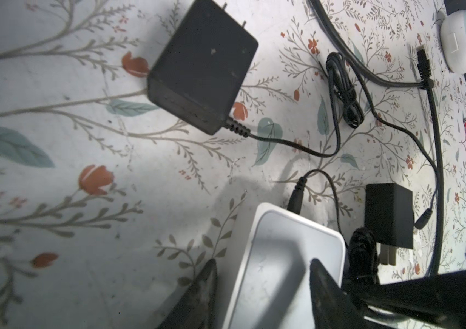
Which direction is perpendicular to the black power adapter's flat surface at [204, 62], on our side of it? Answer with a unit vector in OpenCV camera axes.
x=0.35, y=-0.12, z=-0.93
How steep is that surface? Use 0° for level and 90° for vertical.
1 degree
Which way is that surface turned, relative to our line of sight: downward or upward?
up
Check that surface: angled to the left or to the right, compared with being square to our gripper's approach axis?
right
